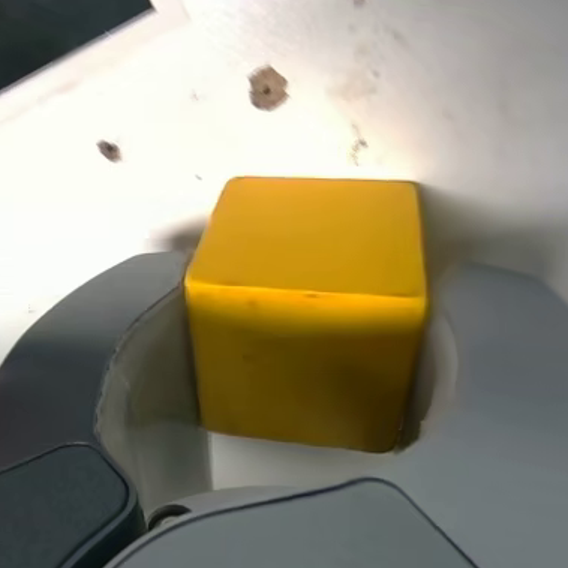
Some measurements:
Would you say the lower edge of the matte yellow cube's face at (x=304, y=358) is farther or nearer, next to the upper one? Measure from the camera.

Farther

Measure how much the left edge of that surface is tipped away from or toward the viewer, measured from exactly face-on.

Away by 7°

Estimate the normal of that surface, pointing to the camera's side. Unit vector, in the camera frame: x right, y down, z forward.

[-0.11, 0.55, -0.83]

